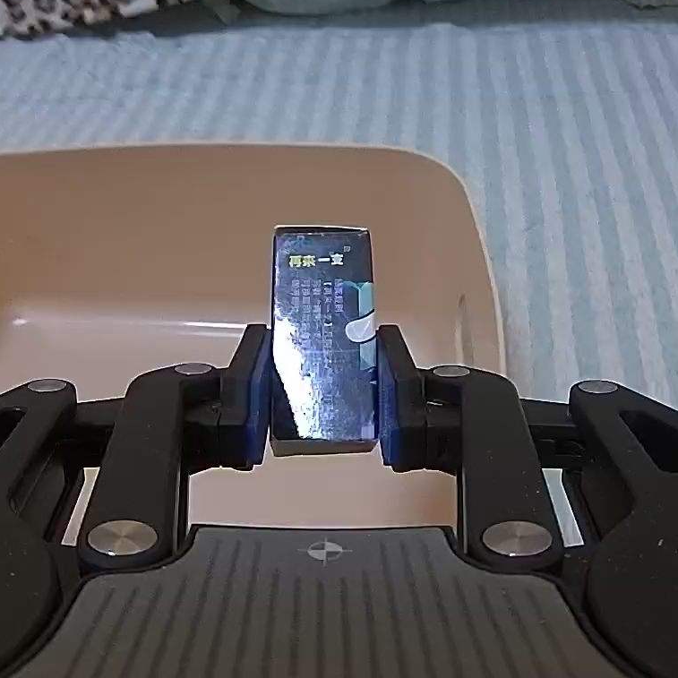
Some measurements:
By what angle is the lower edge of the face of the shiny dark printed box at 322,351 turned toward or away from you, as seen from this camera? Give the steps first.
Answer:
Normal (right, down, forward): x=0.01, y=-0.45, z=-0.89
Result: toward by 26 degrees
